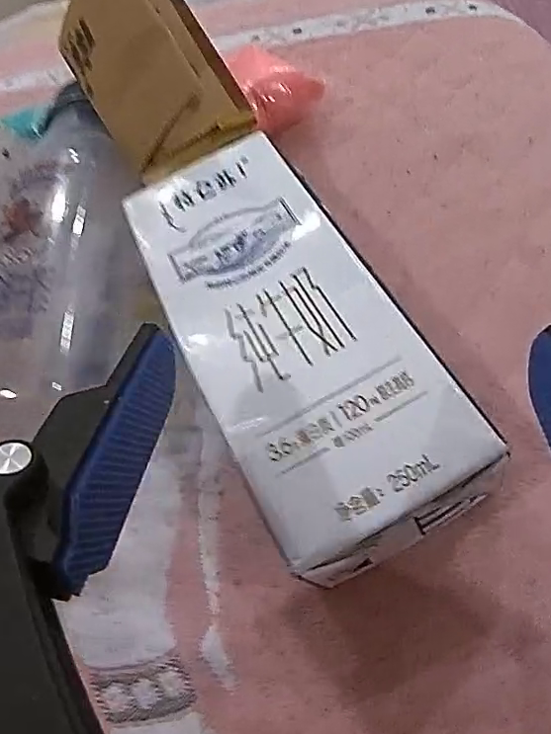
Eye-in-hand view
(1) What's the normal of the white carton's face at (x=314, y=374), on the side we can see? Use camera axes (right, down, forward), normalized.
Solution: x=-0.27, y=-0.47, z=-0.84
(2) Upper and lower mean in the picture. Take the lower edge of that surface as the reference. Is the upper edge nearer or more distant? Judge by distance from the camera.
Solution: more distant
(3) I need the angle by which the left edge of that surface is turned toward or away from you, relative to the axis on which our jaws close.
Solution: away from me by 9 degrees
